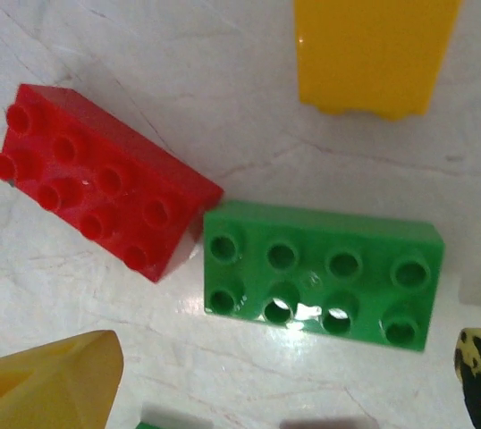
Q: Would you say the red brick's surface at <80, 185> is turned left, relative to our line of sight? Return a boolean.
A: True
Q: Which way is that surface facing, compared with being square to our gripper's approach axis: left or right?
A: Left.
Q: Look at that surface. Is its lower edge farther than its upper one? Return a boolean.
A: True
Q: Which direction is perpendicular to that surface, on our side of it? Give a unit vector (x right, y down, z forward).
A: [-0.34, 0.24, -0.91]
